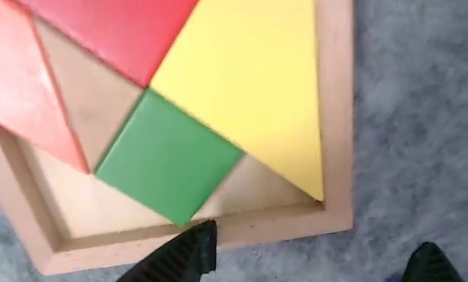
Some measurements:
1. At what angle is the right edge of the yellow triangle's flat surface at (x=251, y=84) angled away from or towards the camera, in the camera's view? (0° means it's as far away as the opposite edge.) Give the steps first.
Normal (right, down, forward): [0.03, 0.27, -0.96]
Result: 4 deg away from the camera
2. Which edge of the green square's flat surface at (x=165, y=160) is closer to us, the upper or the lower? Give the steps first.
Normal (right, down, forward): [0.02, 0.31, -0.95]
Result: the upper edge
